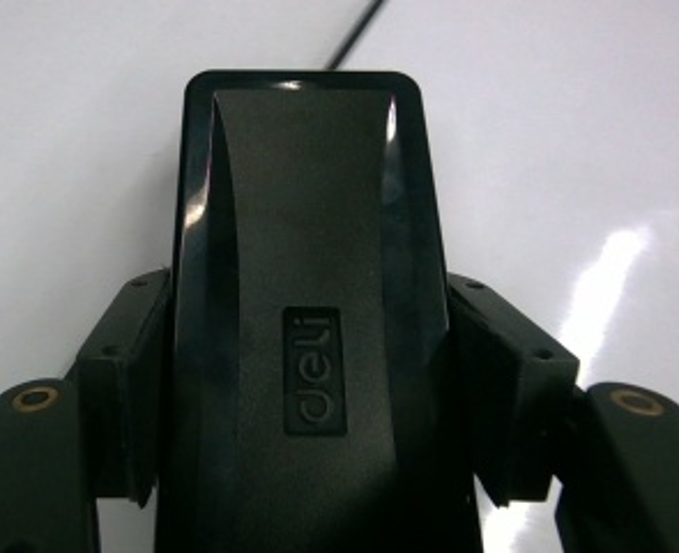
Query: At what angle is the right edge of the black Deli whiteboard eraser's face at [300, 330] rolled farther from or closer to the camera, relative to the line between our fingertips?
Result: 1° farther from the camera
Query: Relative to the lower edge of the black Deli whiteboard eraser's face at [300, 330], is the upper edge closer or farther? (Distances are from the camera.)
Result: Farther
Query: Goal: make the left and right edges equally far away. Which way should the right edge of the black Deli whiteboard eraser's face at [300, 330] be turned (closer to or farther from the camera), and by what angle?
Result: Turn it 6° closer to the camera
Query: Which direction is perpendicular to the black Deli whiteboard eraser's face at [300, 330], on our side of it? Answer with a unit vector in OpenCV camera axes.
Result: (0.17, -0.38, -0.91)
